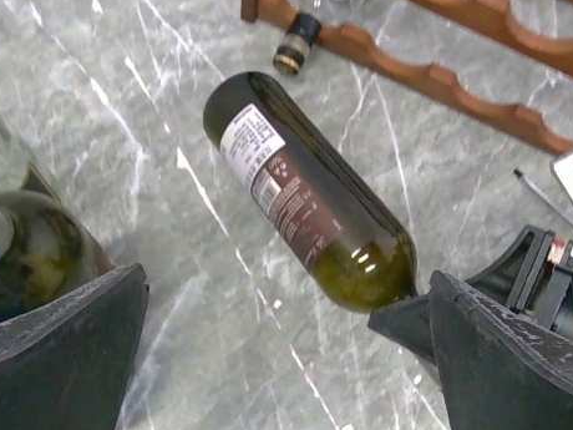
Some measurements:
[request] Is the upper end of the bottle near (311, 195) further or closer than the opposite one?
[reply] Further.
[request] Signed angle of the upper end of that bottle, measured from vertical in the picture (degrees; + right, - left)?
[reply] -39
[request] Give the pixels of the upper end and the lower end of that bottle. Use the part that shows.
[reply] (221, 84) and (400, 305)
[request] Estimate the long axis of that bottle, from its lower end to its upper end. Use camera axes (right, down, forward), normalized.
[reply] x=-0.57, y=-0.73, z=0.38
